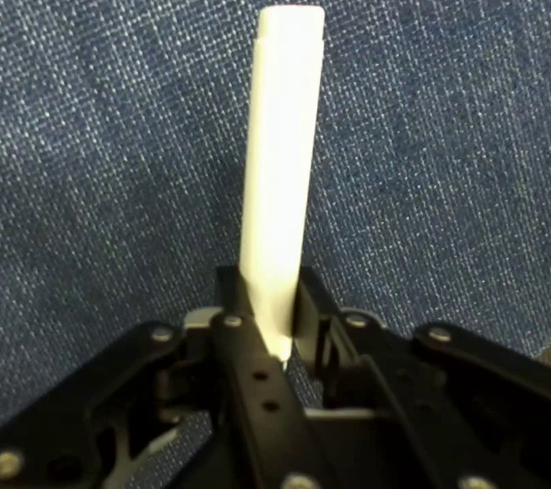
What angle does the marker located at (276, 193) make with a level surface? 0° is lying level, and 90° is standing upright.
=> 3°
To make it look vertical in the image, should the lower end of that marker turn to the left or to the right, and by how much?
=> Turn it 4° to the right
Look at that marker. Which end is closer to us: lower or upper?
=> The upper end
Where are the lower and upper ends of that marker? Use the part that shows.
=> (264, 366) and (289, 5)
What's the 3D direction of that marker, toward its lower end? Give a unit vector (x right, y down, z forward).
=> [-0.07, 0.95, 0.30]
